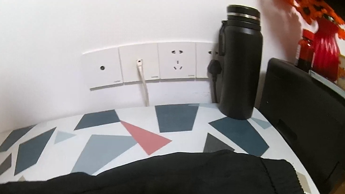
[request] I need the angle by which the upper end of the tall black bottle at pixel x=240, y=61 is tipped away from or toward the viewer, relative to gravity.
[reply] Away by 2 deg.
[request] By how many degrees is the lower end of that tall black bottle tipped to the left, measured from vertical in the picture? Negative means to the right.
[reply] 0
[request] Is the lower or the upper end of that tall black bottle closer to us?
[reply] Upper.
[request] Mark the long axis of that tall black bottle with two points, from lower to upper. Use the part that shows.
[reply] x=237, y=119 and x=236, y=5
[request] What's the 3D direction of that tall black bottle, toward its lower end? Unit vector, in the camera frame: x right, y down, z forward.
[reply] [0.09, 0.93, 0.35]
